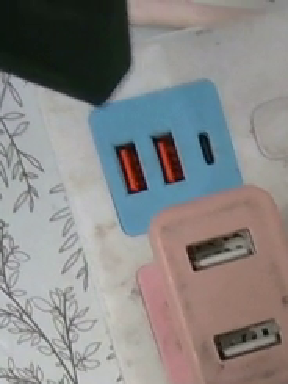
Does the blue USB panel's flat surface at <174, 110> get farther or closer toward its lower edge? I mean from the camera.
closer
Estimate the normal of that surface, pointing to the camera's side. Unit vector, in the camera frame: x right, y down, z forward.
(-0.17, -0.21, -0.96)
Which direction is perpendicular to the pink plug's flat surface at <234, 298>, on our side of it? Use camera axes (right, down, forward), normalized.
(-0.18, -0.21, -0.96)
